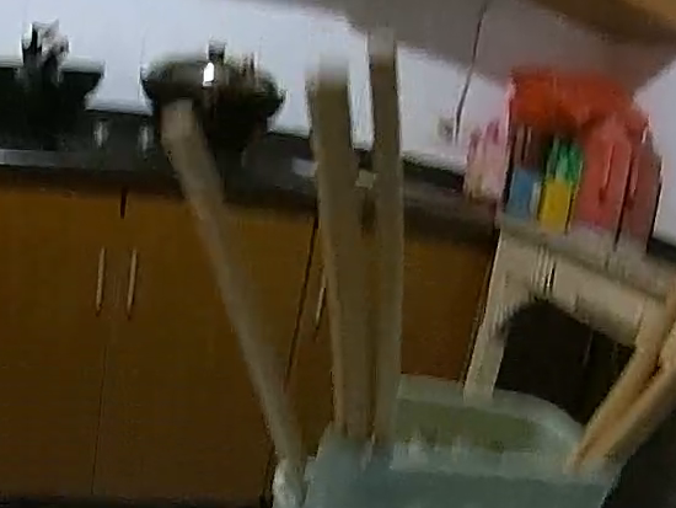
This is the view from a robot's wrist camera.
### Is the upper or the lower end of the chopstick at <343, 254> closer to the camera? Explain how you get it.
Ends: upper <321, 71>; lower <356, 439>
Axis, lower to upper (right, down, forward): [-0.07, -0.85, -0.52]
Result: upper

